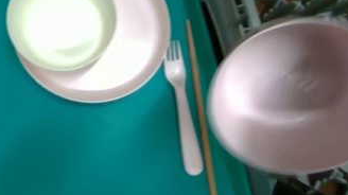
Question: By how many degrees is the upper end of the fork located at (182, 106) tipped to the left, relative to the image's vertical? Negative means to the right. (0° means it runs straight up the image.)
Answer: 11

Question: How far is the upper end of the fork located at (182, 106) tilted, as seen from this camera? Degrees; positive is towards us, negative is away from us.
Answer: -3

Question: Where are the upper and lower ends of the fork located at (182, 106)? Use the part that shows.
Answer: (170, 41) and (195, 175)

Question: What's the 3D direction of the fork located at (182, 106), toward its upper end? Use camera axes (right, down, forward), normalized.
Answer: x=-0.17, y=-0.98, z=0.08

